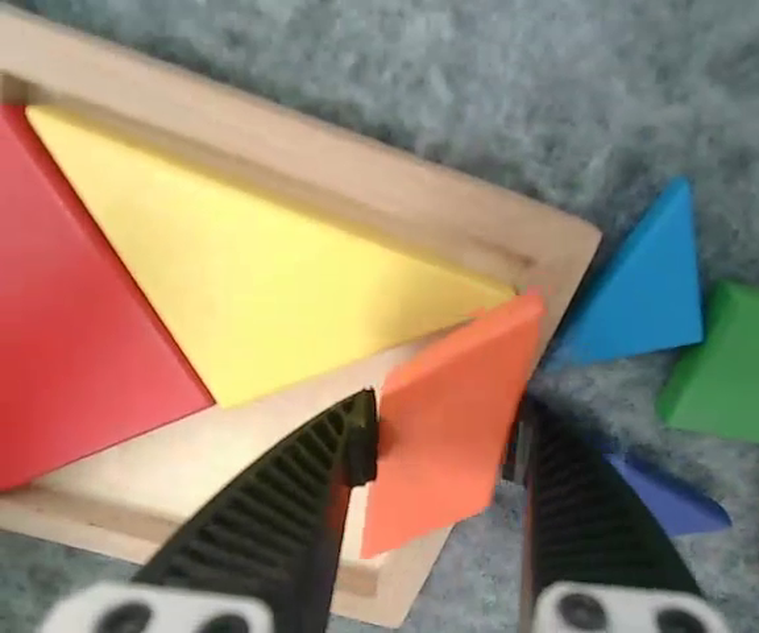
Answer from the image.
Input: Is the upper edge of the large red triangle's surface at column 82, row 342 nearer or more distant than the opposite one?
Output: Nearer.
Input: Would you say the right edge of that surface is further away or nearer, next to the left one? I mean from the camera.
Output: Nearer.
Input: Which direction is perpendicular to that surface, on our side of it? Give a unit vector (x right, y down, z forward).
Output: x=-0.12, y=0.44, z=-0.89
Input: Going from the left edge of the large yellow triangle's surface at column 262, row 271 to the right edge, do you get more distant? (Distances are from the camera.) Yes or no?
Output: No.
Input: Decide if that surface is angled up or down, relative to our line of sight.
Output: Down.
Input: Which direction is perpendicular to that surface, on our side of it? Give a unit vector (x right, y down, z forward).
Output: x=-0.09, y=0.44, z=-0.89
